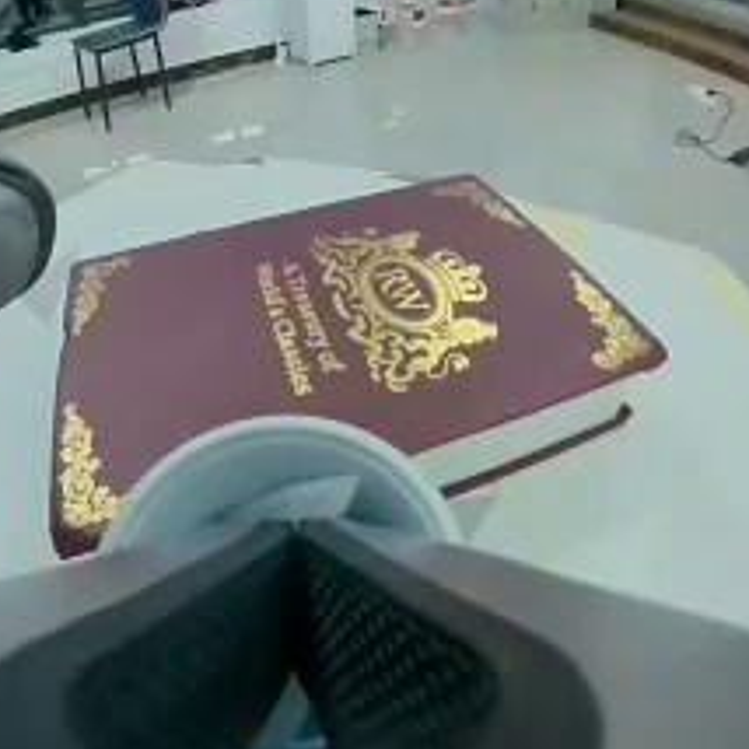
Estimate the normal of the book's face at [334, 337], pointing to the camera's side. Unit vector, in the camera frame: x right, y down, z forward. [0.02, -0.62, -0.78]
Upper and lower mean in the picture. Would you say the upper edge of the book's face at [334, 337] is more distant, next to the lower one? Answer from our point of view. Yes.
